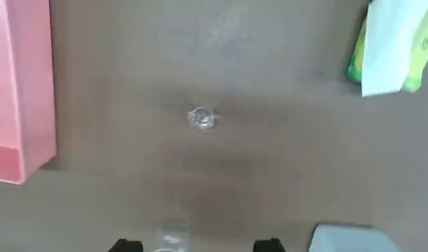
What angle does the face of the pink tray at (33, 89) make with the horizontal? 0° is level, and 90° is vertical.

85 deg

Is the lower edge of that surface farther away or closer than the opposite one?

farther away

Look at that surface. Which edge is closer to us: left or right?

left

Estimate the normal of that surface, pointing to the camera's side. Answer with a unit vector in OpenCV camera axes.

x=0.98, y=0.16, z=0.10

